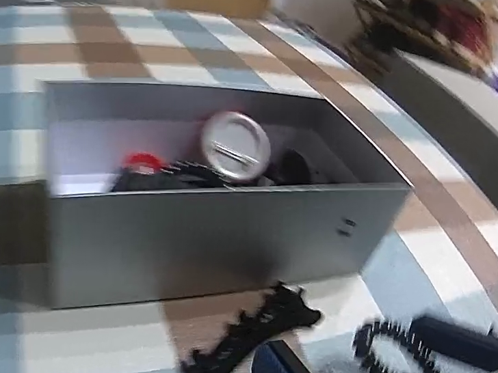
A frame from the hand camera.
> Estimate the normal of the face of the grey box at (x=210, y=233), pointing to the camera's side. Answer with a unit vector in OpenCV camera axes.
(0.41, 0.61, -0.67)
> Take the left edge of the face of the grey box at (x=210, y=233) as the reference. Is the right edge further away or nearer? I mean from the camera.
further away
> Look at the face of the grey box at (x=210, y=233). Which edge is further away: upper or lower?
lower
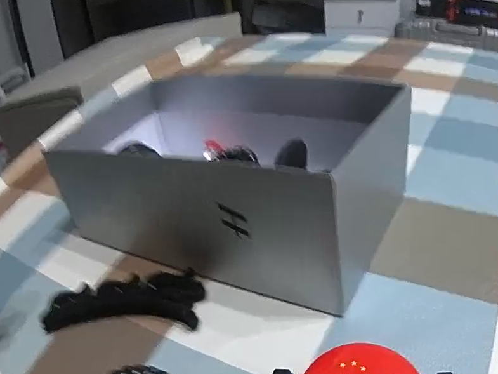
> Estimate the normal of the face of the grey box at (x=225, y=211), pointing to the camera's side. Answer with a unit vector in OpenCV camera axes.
(-0.53, 0.51, -0.68)
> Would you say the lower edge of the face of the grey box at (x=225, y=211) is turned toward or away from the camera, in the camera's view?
away
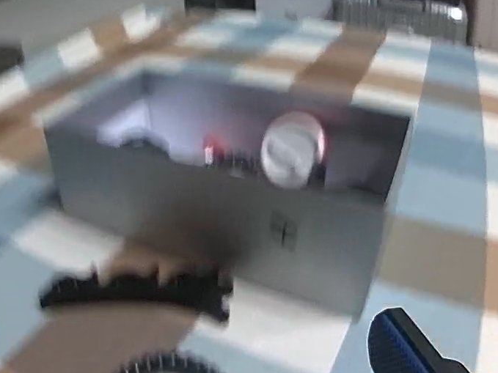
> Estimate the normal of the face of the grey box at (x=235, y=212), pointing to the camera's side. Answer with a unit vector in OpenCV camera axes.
(-0.42, 0.50, -0.76)
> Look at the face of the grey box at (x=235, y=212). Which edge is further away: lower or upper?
lower
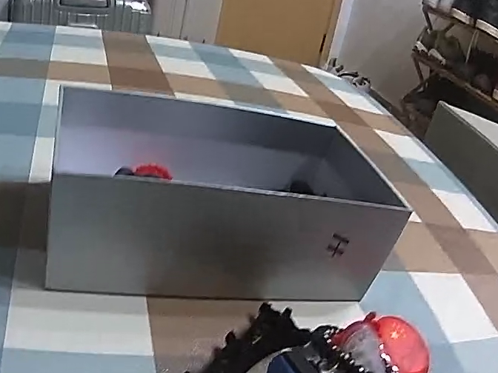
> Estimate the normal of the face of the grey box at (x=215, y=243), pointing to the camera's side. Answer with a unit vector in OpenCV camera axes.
(0.30, 0.53, -0.79)
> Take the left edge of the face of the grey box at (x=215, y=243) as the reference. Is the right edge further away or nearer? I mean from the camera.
further away
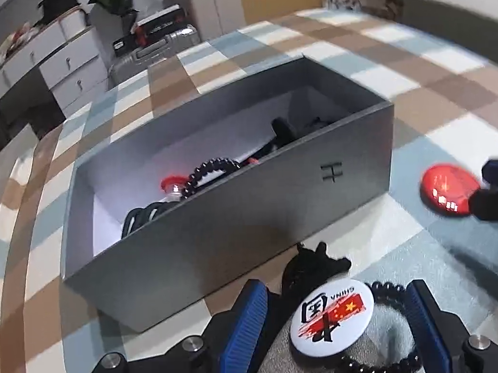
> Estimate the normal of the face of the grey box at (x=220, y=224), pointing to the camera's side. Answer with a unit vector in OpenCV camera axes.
(0.36, 0.56, -0.75)
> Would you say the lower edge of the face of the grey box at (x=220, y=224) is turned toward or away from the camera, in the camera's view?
away
